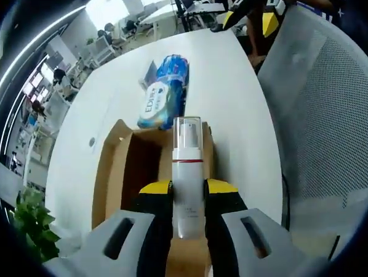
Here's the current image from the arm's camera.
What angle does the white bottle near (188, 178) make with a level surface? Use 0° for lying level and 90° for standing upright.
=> 11°
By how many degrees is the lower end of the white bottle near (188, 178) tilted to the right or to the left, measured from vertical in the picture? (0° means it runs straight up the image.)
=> 1° right
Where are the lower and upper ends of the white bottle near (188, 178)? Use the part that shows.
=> (189, 238) and (186, 117)
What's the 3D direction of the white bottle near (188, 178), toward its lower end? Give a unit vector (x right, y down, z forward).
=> x=0.02, y=0.97, z=-0.23
